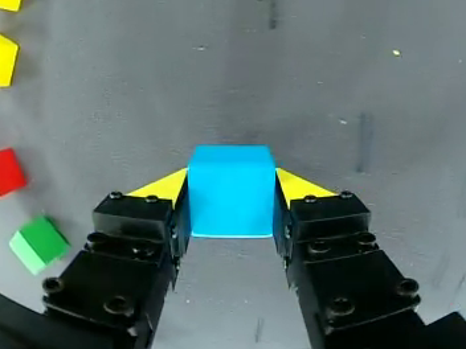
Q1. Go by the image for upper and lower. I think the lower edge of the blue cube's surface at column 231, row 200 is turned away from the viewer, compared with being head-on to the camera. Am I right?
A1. yep

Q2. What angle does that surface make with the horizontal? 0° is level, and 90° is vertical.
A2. 14°

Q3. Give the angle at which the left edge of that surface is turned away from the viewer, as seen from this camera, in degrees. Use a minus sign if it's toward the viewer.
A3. -1

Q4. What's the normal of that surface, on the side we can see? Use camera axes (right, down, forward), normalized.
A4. x=0.02, y=0.18, z=-0.98

